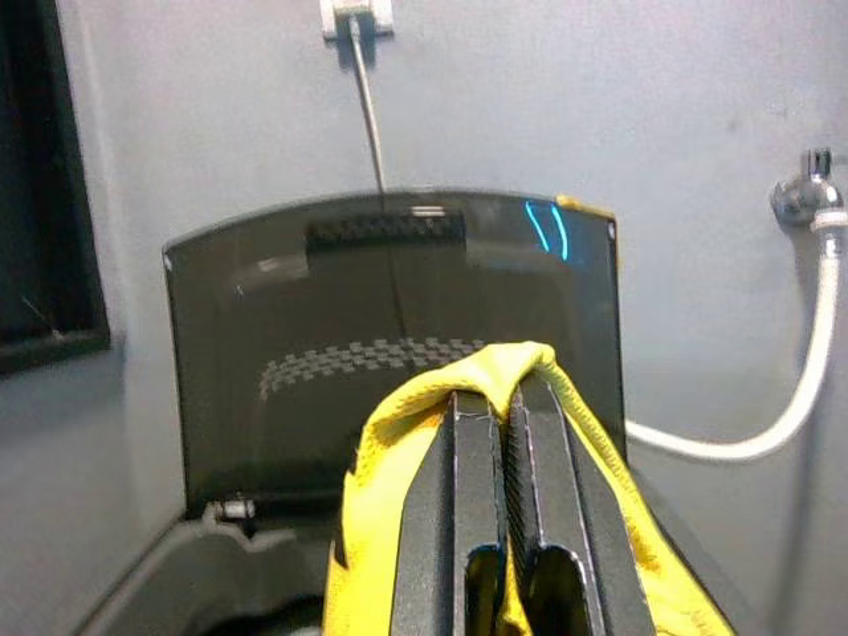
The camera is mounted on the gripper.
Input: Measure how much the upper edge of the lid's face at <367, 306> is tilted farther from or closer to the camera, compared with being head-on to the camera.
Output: 4 degrees closer
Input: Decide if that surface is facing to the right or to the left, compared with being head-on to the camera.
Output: left
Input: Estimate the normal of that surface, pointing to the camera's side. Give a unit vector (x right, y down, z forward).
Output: [-0.11, 0.10, -0.99]
